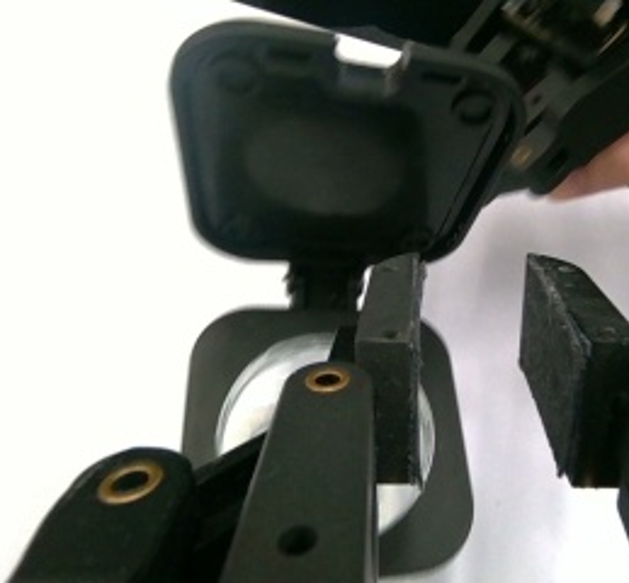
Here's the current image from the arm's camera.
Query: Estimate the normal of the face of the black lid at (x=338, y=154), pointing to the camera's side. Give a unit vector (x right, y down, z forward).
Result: x=0.03, y=0.86, z=-0.50
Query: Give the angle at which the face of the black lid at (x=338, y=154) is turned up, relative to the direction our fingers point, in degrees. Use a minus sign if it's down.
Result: -42
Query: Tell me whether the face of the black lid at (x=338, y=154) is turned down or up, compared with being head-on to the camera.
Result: Down
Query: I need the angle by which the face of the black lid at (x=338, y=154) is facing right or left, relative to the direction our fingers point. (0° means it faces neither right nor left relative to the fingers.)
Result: 10° right
